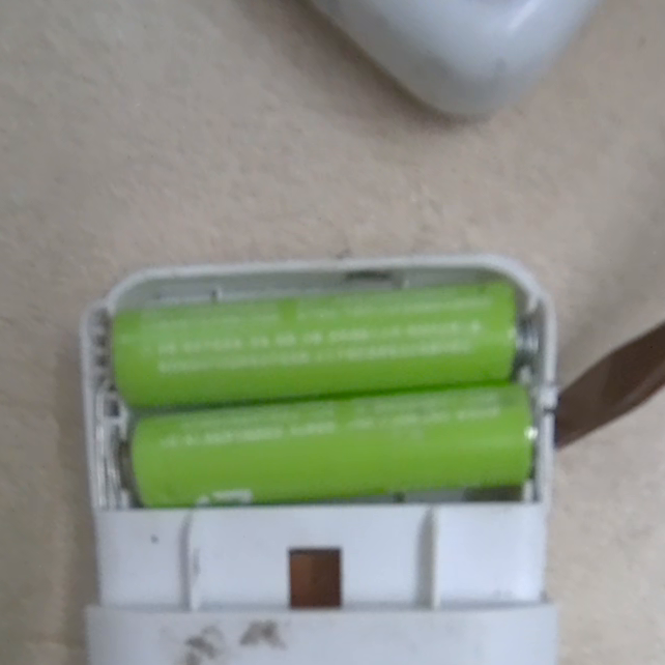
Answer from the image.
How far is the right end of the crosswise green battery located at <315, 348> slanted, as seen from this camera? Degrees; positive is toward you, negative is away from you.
4

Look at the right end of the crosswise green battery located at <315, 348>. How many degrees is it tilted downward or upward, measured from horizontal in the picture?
6 degrees up

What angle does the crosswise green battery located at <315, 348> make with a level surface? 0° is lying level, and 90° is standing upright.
0 degrees

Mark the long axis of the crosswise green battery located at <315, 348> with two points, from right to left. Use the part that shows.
<519, 327> and <112, 369>

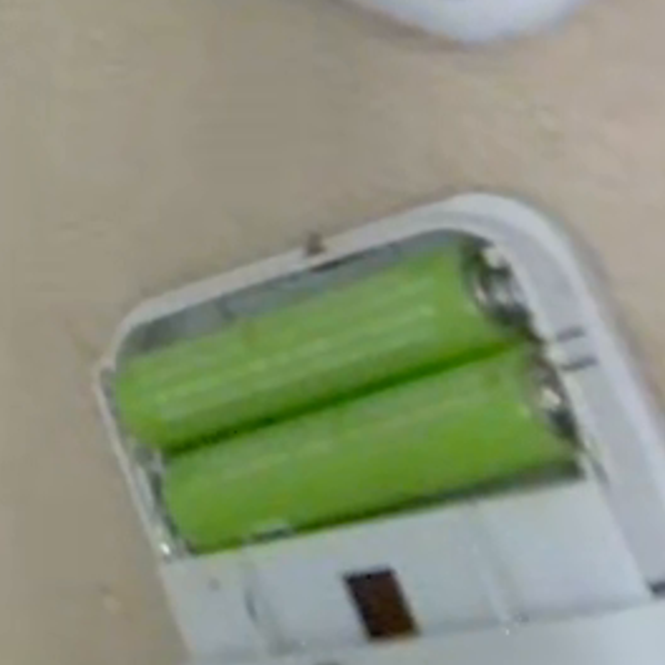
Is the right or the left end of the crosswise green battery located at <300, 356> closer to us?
right

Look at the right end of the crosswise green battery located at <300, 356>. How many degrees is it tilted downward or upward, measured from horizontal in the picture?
18 degrees up

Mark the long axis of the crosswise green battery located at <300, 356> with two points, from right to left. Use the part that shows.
<497, 293> and <117, 414>

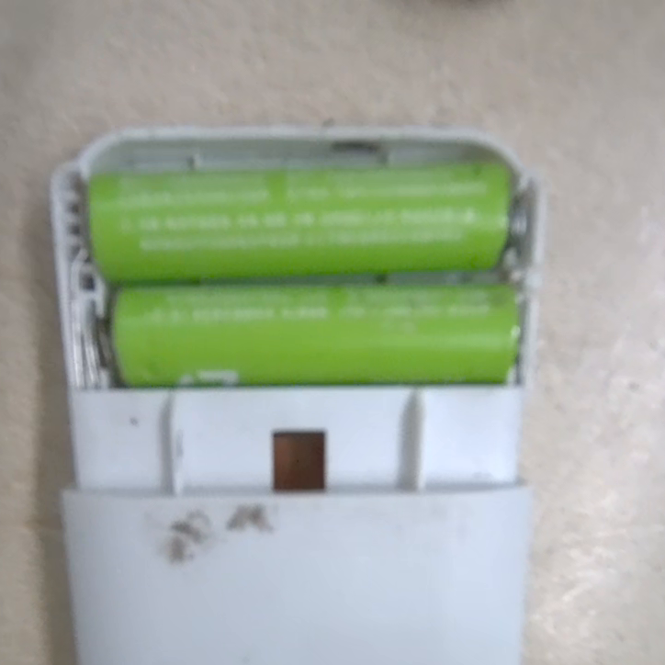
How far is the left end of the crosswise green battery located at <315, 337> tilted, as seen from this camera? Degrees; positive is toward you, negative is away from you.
1

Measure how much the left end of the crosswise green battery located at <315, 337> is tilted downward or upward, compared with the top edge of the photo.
1 degree up

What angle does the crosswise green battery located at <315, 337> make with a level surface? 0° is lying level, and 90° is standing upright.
1 degree

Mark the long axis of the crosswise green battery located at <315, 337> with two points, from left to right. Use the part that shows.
<111, 334> and <518, 339>

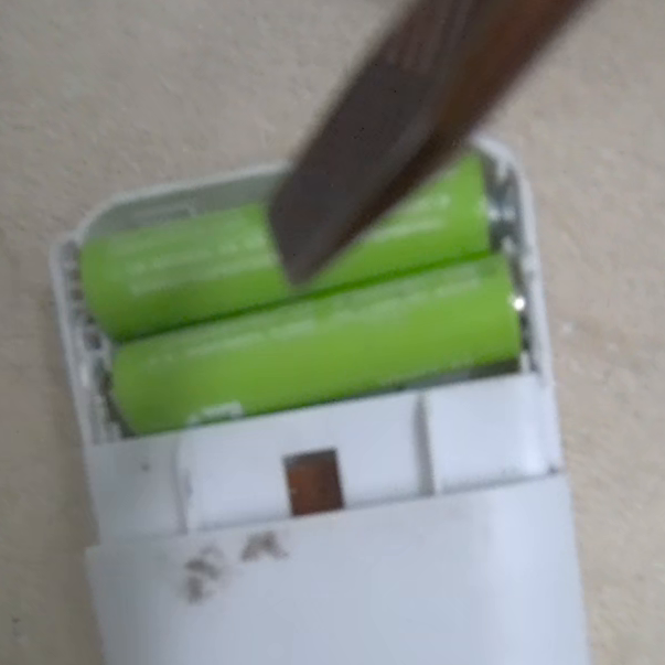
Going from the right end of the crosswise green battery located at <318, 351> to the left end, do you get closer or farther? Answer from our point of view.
farther

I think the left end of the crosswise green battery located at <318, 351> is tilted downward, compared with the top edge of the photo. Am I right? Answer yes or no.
yes

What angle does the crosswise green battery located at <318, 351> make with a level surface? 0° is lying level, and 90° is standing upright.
0 degrees

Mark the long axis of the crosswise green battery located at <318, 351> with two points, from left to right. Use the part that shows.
<115, 404> and <516, 299>

